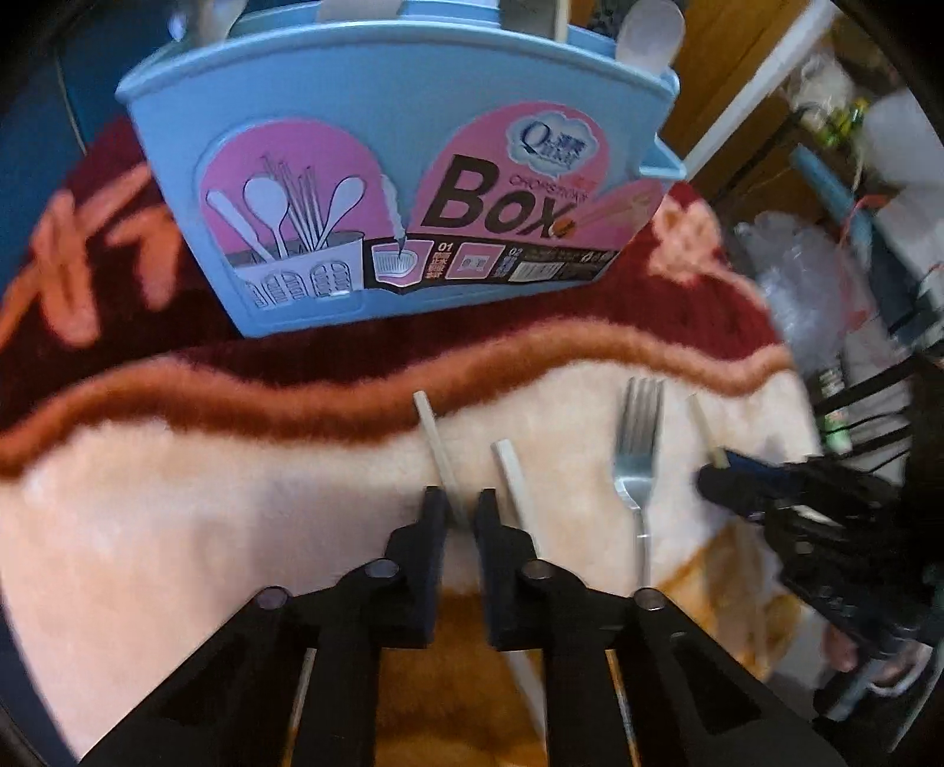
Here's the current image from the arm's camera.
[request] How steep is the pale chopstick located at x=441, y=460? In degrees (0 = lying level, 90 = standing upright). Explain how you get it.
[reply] Ends: upper x=418, y=391; lower x=465, y=528
Axis, lower to upper (right, down, forward): (-0.34, -0.91, 0.24)
Up: (0.25, -0.34, -0.91)
Result: 0°.
